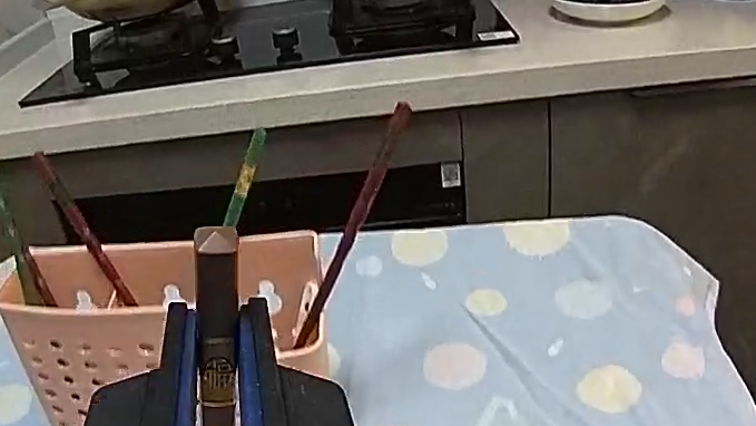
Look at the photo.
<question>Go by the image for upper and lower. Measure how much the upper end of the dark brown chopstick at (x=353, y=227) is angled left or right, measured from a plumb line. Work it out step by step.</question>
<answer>Ends: upper (x=406, y=102); lower (x=296, y=351)
Axis, lower to upper (right, down, forward): x=0.40, y=-0.91, z=-0.09
Up: x=-0.09, y=-0.86, z=-0.50
Result: Right by 32 degrees</answer>
